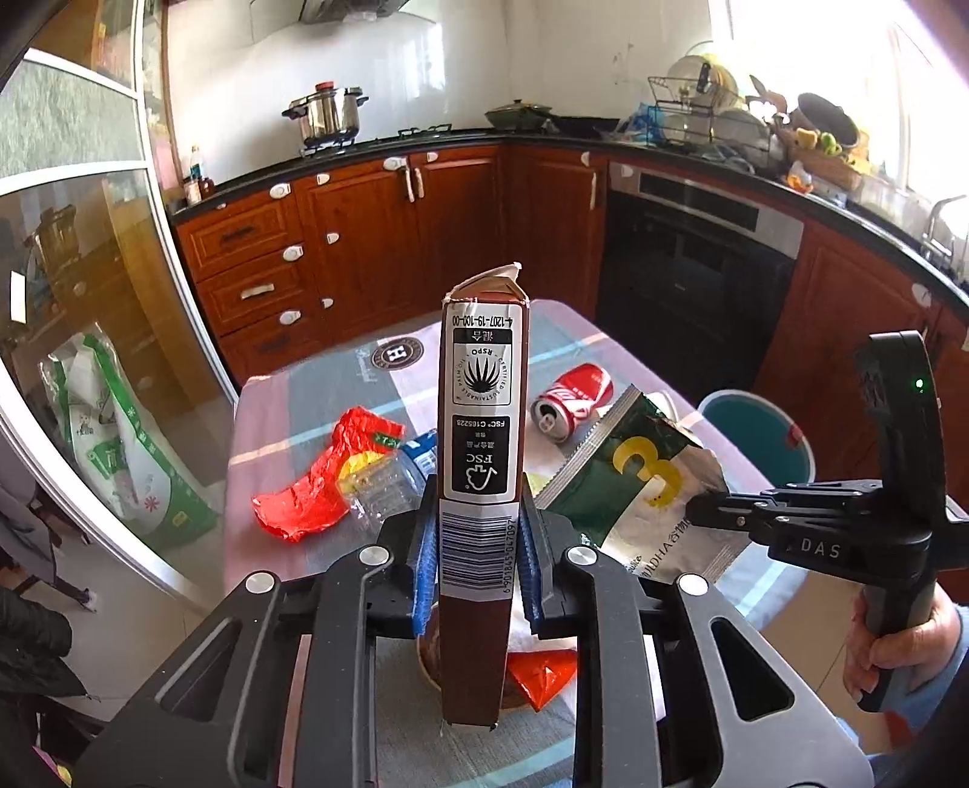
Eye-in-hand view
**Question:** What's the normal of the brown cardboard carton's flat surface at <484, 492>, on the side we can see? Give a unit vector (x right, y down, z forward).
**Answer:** (-0.02, 0.14, -0.99)

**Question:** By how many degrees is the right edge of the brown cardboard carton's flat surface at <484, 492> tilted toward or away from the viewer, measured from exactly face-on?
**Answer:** toward the viewer by 1 deg

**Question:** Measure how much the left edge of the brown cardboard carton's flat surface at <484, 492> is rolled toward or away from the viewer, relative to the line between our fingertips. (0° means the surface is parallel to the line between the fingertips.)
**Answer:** away from the viewer by 4 deg

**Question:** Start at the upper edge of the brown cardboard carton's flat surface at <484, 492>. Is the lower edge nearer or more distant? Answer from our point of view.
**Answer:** more distant

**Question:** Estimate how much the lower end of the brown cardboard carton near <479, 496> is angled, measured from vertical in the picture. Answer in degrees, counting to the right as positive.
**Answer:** -2

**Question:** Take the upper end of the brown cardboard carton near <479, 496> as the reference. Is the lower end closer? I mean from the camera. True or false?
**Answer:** false

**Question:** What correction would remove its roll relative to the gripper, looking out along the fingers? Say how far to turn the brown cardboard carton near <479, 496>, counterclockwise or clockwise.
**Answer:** turn it counterclockwise by 1 deg

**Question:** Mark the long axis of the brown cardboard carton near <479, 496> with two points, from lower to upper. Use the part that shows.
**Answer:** <470, 725> and <486, 262>

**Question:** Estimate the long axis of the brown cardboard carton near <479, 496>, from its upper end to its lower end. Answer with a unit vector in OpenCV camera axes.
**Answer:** (-0.03, 0.99, 0.14)

